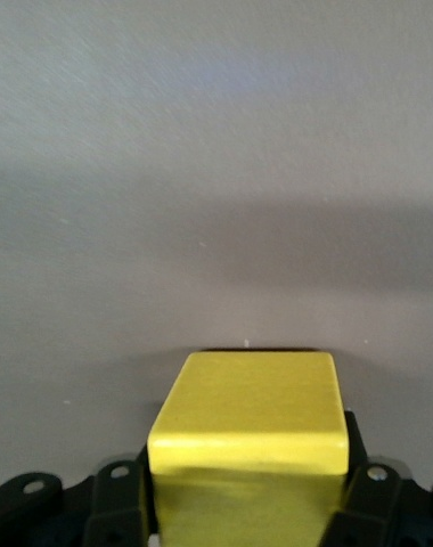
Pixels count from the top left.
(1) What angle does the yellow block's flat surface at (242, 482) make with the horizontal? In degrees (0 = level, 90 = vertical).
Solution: 1°
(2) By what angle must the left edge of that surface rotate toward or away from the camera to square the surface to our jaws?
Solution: 0°
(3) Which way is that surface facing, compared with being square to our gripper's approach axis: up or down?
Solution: down
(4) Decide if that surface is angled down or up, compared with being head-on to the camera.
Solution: down
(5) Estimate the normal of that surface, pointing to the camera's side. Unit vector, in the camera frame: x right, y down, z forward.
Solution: (-0.15, 0.25, -0.96)
